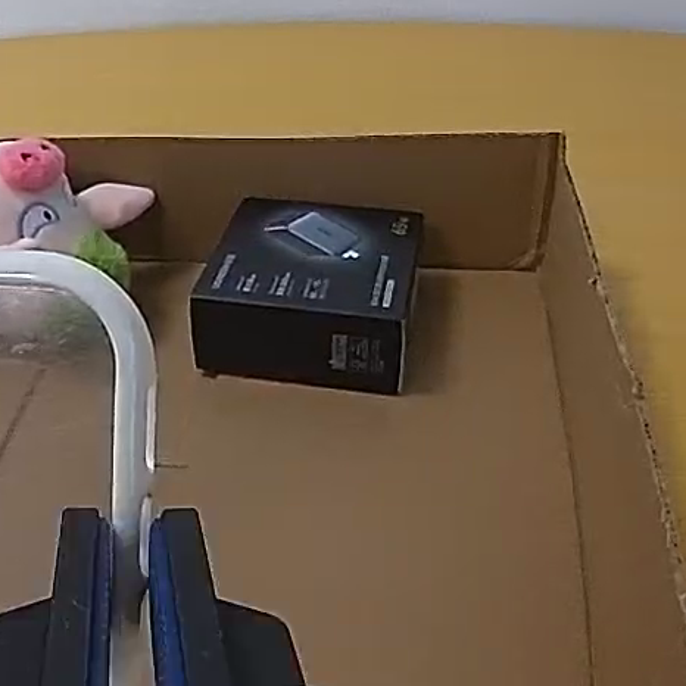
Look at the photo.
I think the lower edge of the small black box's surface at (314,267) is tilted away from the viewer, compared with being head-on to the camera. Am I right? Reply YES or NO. NO
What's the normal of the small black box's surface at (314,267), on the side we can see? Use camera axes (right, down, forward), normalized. (0.02, -0.79, -0.61)
